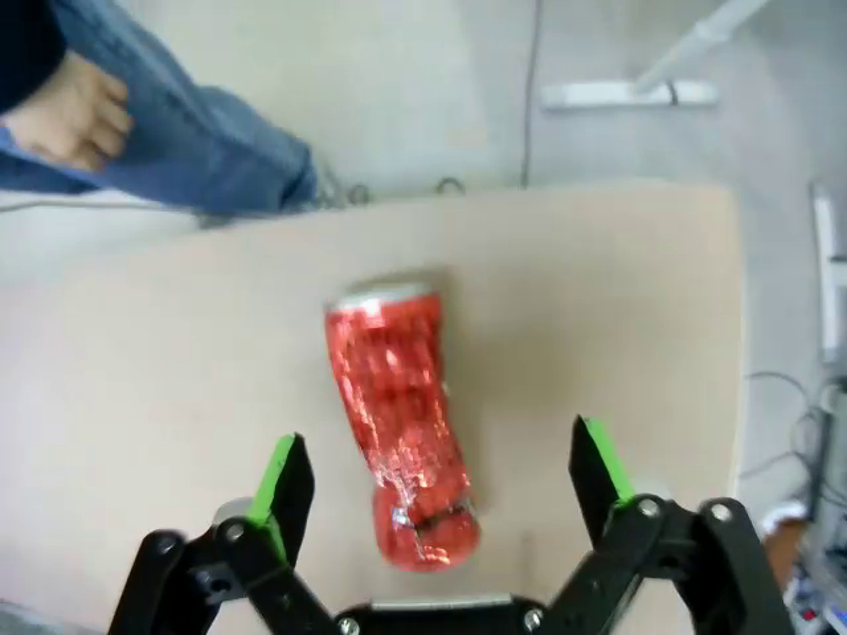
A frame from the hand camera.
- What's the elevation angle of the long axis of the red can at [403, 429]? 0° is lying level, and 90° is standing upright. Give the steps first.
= Ends: upper [368, 288]; lower [442, 569]
Axis, lower to upper (right, down, forward): x=-0.22, y=-0.96, z=-0.16
Up: x=-0.07, y=0.13, z=-0.99
Result: 3 degrees
